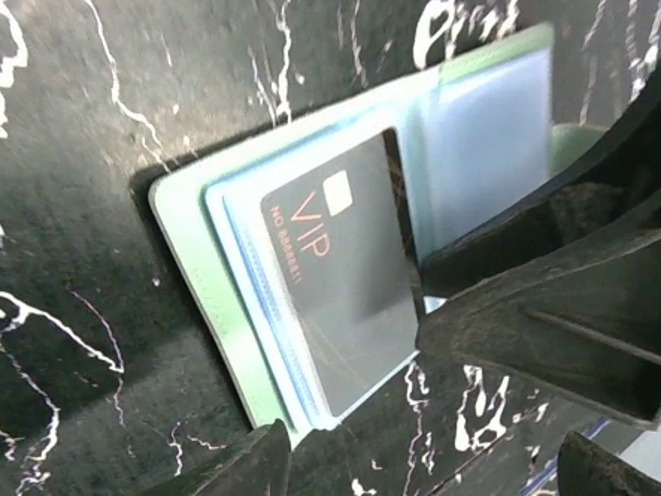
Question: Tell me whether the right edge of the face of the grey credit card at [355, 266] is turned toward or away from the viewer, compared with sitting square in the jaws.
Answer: Away from the viewer

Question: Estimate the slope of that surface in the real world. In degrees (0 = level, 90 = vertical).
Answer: 1 degree

